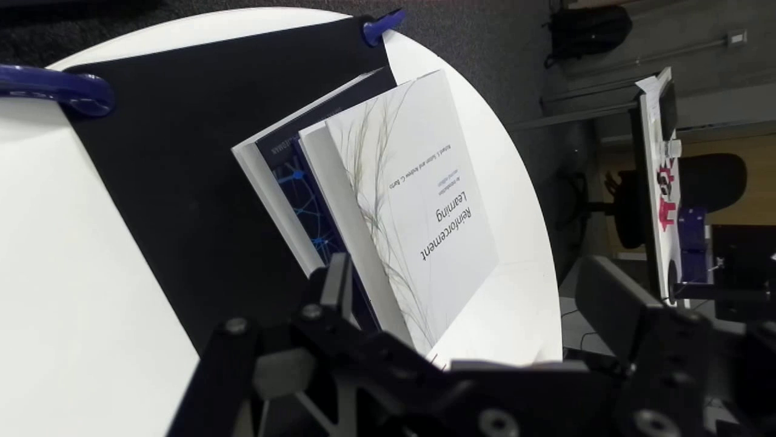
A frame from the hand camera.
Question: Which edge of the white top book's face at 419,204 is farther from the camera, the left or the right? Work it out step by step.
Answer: Normal (right, down, forward): x=0.74, y=-0.04, z=-0.67
Result: The right edge.

